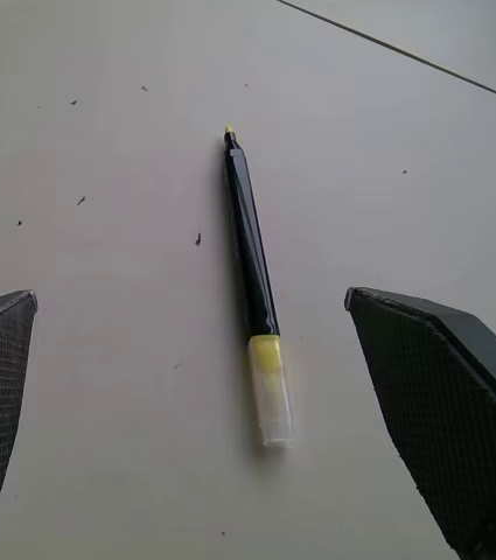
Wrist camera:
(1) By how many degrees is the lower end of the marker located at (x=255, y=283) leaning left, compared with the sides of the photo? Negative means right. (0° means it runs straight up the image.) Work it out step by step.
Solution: Ends: lower (x=278, y=445); upper (x=231, y=125)
Result: -8
